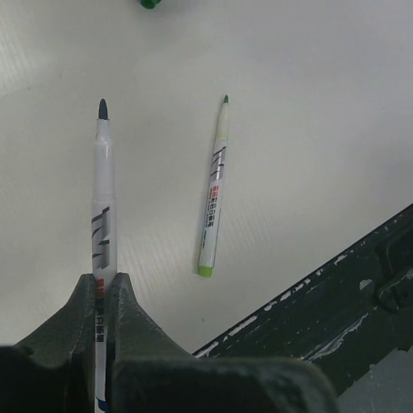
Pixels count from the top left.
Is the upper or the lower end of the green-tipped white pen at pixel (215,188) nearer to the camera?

lower

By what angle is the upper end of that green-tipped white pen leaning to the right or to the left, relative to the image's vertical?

7° right

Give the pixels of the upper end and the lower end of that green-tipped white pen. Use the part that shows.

(226,95) and (205,277)

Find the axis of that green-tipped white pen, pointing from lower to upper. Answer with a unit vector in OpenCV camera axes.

(0.11, -0.99, 0.11)

